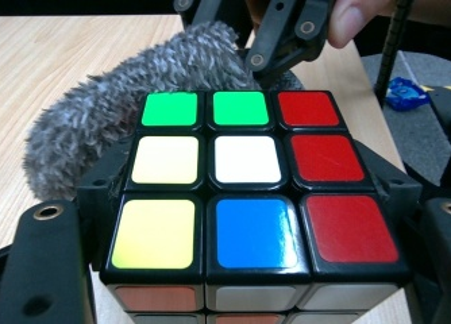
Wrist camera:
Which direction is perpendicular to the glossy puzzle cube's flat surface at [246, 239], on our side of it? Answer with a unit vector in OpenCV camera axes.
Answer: x=0.03, y=-0.64, z=-0.77
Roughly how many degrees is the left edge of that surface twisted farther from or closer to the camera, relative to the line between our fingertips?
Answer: 0°
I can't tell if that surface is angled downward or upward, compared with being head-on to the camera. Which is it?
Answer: Up
